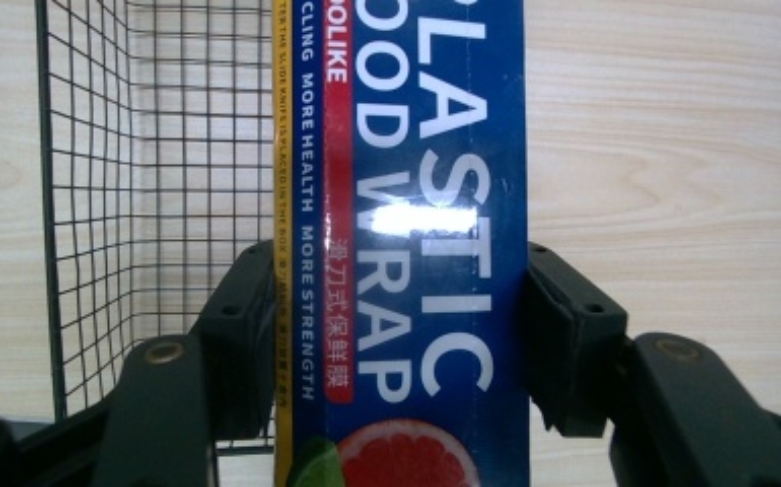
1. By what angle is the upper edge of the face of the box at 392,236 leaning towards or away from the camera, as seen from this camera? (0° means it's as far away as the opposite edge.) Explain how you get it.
Normal (right, down, forward): (0.28, -0.04, -0.96)
Result: 3 degrees away
